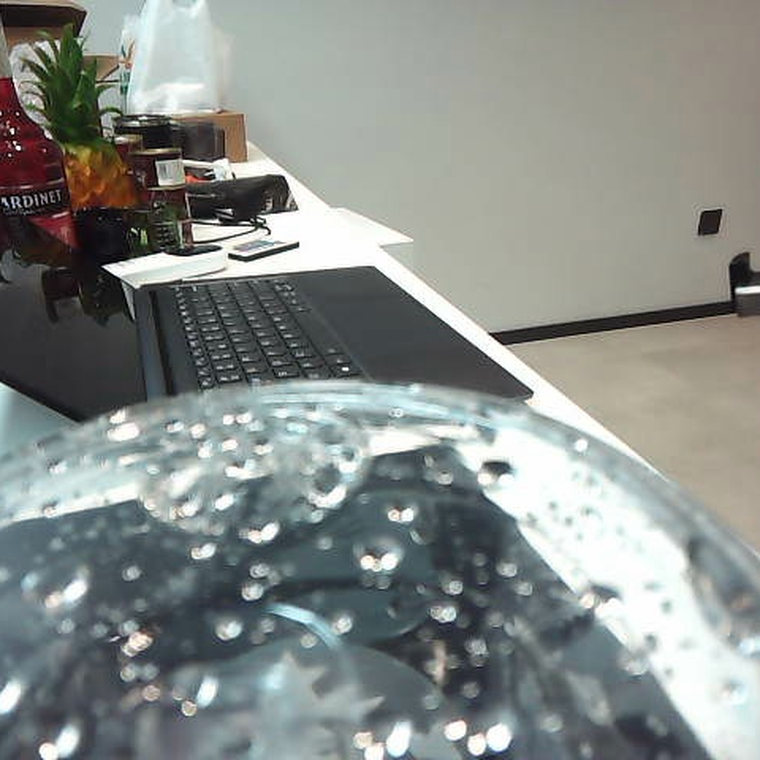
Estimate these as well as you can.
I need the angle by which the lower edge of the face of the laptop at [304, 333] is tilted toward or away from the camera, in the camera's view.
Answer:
70 degrees toward
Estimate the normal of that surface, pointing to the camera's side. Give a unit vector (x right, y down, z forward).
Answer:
[0.01, -0.91, -0.41]
